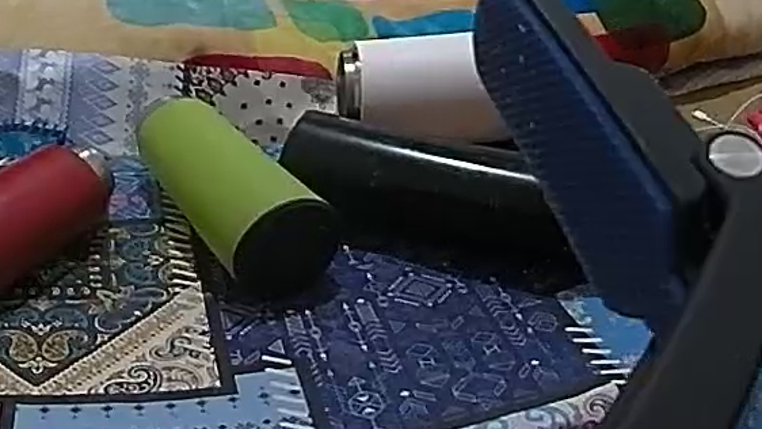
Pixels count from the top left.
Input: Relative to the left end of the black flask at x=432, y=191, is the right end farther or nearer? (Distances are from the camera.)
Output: nearer
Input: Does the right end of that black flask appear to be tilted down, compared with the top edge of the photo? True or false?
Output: true
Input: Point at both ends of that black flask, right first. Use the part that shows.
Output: x=580, y=234 and x=286, y=139
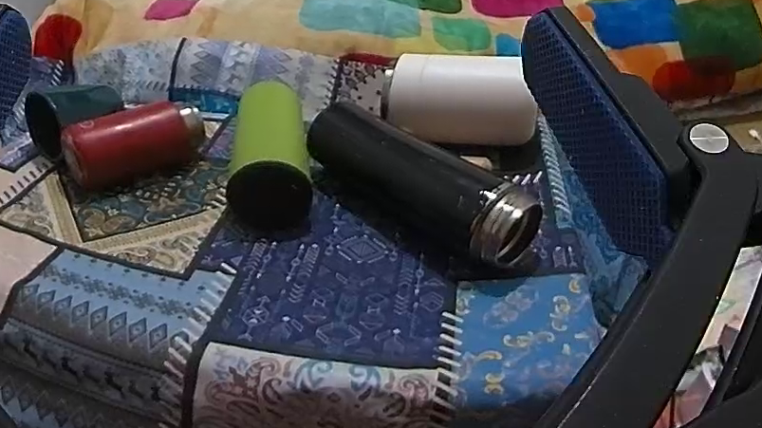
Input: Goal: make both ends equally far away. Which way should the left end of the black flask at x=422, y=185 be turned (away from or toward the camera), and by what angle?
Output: turn it 35 deg toward the camera
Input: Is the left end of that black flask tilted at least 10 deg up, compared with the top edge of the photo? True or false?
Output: true
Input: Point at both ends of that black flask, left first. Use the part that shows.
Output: x=313, y=120 and x=535, y=241
